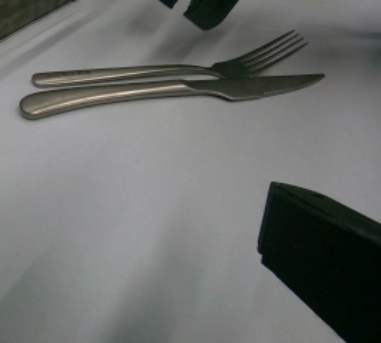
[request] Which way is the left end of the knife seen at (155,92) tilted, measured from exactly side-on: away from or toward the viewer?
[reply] Toward the viewer.
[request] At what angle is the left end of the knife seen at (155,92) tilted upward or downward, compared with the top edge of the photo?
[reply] 4° downward.
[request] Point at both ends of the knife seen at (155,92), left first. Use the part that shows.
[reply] (20,100) and (323,81)
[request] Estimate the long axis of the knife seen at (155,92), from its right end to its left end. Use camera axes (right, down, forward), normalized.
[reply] [-0.85, 0.11, -0.51]
